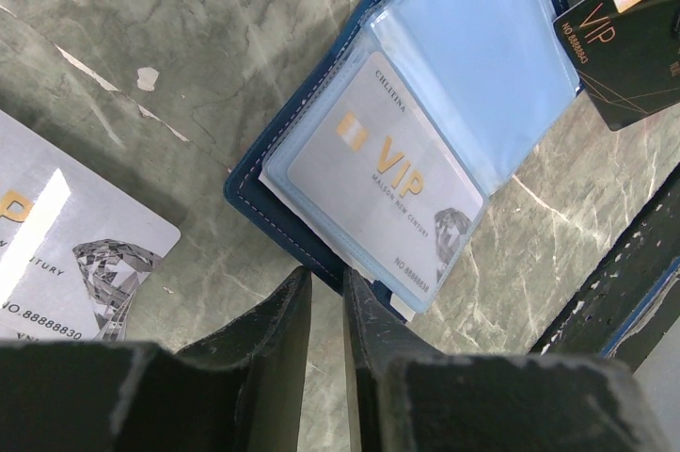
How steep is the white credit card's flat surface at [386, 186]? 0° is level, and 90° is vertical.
12°
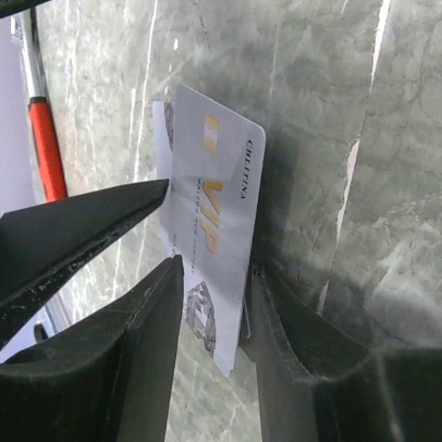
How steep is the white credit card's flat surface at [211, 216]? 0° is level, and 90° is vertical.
2°
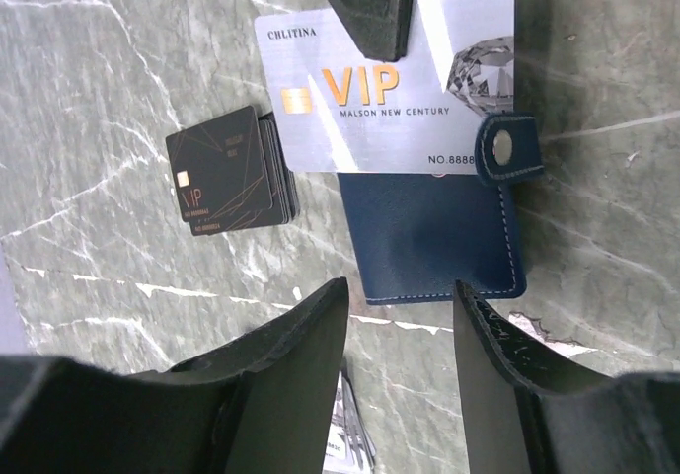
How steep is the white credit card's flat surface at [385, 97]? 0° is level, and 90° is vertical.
15°
